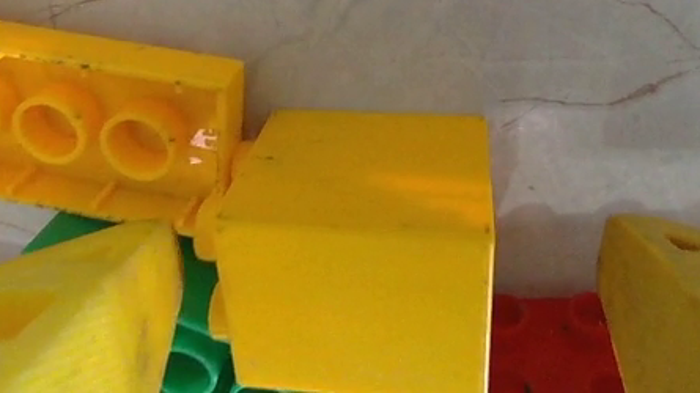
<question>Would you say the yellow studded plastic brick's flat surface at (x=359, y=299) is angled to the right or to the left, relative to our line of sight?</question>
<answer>To the left</answer>
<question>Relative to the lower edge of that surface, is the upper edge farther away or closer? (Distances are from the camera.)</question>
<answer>Closer</answer>
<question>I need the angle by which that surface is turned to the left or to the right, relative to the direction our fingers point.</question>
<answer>To the left by 7 deg</answer>
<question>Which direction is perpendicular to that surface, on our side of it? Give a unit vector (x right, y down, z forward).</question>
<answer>[-0.17, 0.58, -0.80]</answer>
